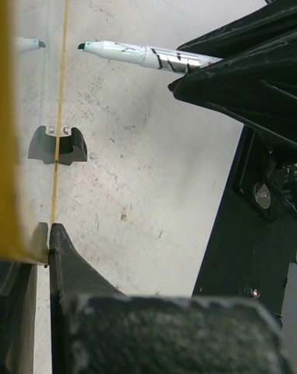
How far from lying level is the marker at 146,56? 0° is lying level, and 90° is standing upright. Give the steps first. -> Ends: left 78,44; right 218,68
Axis, right to left (right, down, forward): (-0.93, -0.12, -0.36)
Up: (0.70, -0.18, -0.69)
Result: 22 degrees
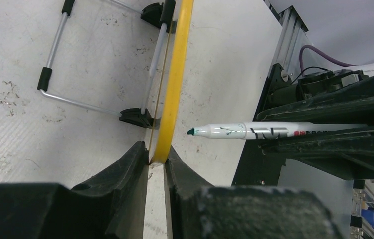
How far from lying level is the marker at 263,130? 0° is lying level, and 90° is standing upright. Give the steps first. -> Ends: right 366,127; left 187,132
Axis, left to right (right, down, forward): (0.96, -0.02, 0.28)
Up: (0.62, -0.13, -0.77)
Result: 23 degrees
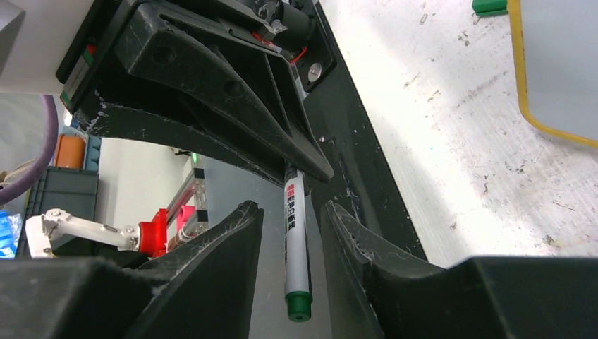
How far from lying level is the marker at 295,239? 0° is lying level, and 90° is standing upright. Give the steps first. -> Ends: lower 298,321; upper 293,164
Axis, upper to lower (right, down, forward): (0.04, 0.55, -0.83)
Up: (-0.79, -0.12, -0.60)
Result: 24 degrees
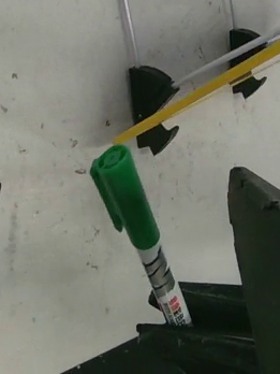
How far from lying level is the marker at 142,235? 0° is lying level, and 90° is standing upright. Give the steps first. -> Ends: upper 104,149; lower 183,328
Axis, lower to upper (right, down, forward): (-0.28, -0.69, -0.67)
Up: (0.76, 0.18, -0.63)
Result: 5 degrees
